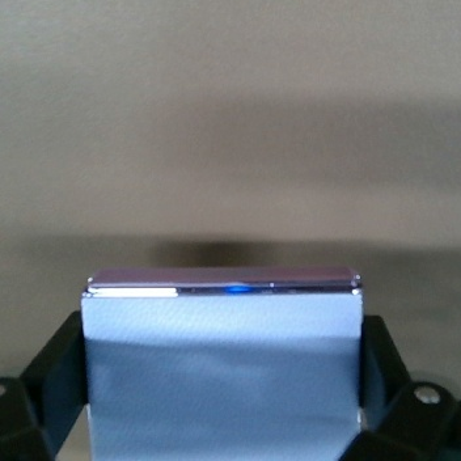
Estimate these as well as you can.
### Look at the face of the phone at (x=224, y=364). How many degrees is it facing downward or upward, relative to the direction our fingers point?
0°.

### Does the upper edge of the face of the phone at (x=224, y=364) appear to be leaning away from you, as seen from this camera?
No.

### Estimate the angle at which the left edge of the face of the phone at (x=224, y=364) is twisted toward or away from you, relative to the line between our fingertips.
0°.

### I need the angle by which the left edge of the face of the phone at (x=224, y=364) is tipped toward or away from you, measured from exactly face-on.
4° away from me.

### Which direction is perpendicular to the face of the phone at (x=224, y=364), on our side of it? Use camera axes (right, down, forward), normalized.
(-0.05, 0.28, -0.96)

